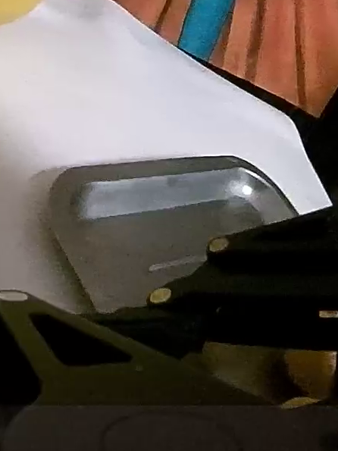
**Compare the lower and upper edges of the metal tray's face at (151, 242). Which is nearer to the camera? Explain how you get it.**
Normal (right, down, forward): x=0.57, y=-0.63, z=-0.53
Result: lower

